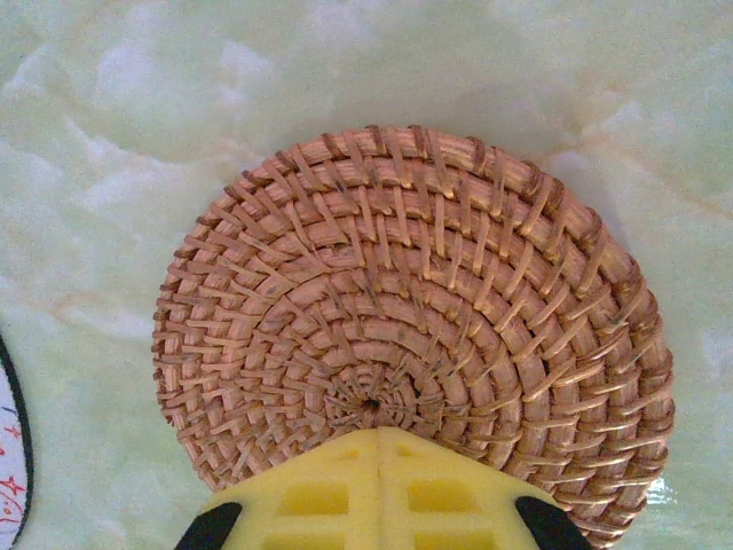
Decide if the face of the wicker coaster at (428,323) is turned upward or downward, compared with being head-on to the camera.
down
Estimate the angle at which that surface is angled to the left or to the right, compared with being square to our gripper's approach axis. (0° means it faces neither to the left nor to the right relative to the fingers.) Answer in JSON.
{"direction": "left", "degrees": 14}
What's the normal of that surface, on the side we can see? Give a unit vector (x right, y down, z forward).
(-0.26, 0.25, -0.93)
